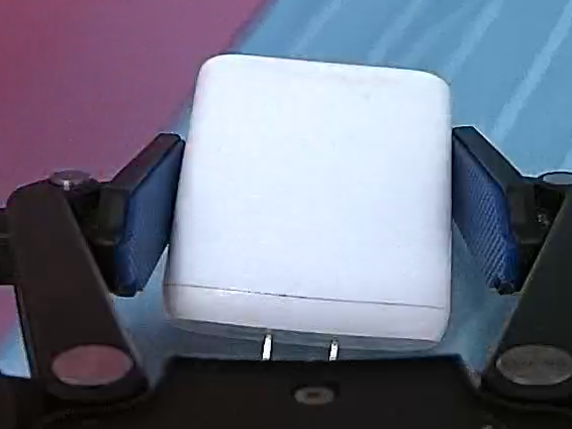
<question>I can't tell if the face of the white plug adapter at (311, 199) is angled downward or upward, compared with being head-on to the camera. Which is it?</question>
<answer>Up.</answer>
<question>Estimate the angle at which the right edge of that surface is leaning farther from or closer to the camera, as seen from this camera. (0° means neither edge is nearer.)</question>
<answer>Farther by 1 degree.</answer>
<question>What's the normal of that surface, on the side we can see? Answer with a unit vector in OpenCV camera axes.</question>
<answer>x=-0.01, y=-0.32, z=-0.95</answer>
